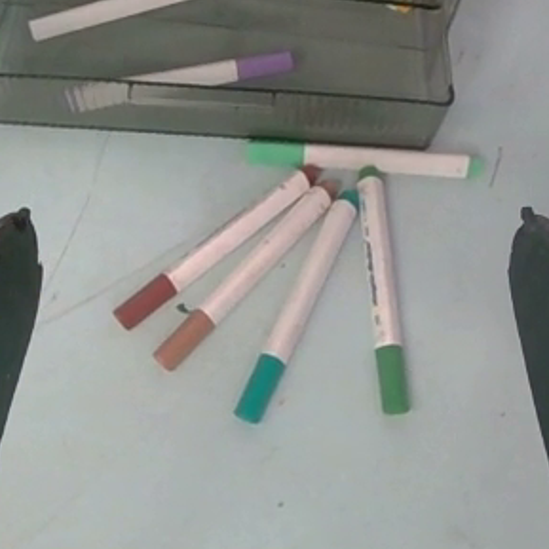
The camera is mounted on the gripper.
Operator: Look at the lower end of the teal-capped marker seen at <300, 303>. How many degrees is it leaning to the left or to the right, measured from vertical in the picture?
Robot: 25° left
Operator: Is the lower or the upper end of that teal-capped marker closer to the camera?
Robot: Lower
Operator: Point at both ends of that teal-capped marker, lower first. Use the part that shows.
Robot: <245, 420> and <352, 191>
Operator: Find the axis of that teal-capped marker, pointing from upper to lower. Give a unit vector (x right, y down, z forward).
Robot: x=-0.43, y=0.86, z=-0.28
